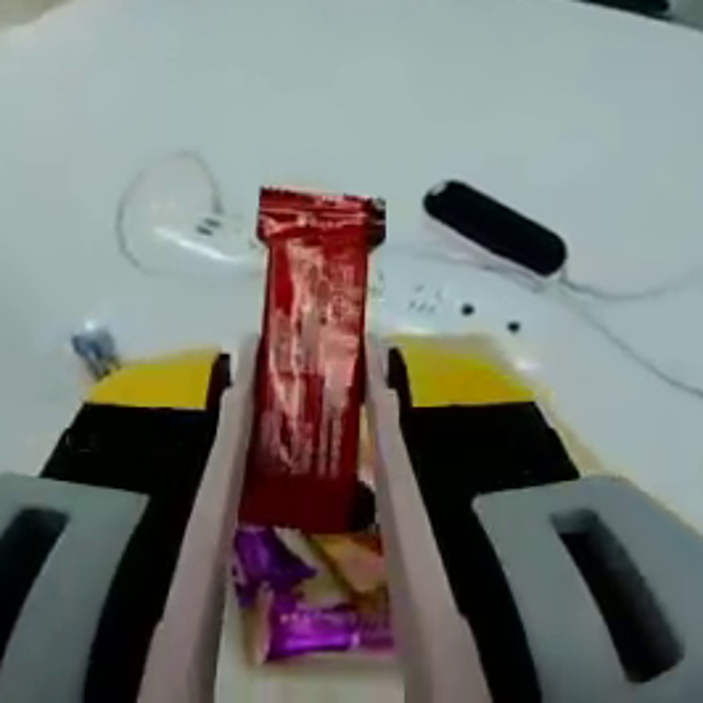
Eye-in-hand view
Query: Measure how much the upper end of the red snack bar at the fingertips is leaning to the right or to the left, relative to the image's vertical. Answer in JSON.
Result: {"direction": "right", "degrees": 4}
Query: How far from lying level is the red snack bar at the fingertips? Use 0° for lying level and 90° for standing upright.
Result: 18°.
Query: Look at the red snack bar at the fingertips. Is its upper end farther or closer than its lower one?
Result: Farther.
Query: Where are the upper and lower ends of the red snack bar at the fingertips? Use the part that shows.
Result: (323, 192) and (297, 531)
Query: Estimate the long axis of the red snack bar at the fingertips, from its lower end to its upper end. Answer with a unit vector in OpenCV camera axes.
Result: [0.04, -0.97, 0.23]
